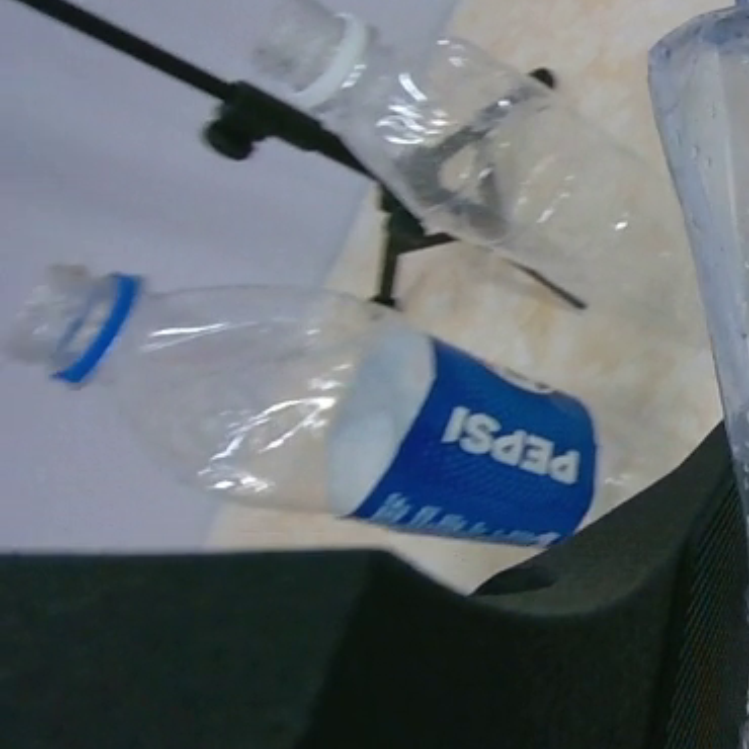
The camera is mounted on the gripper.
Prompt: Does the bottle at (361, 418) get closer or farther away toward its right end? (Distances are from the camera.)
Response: farther away

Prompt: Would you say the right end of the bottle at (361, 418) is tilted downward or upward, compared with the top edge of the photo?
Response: downward

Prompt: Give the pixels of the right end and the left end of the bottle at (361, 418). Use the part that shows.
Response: (622, 491) and (14, 323)

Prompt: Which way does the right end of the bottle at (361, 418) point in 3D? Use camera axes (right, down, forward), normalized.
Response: (0.88, 0.33, 0.33)

